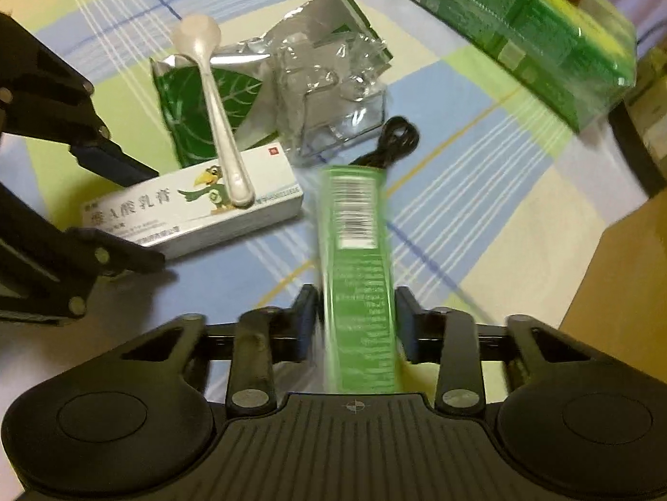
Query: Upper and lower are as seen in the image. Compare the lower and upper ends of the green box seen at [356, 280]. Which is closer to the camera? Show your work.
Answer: Ends: lower [362, 395]; upper [351, 164]
Axis, upper to lower (right, down, forward): (0.03, 0.96, -0.28)
Result: the lower end
